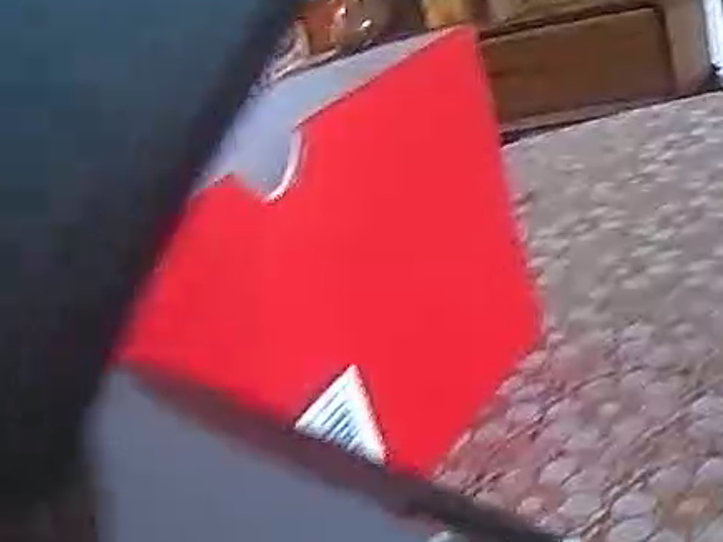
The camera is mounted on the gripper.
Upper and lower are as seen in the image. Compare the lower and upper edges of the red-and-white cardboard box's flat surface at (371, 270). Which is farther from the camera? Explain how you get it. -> Normal (right, down, forward): x=0.77, y=-0.12, z=-0.63
Result: the upper edge
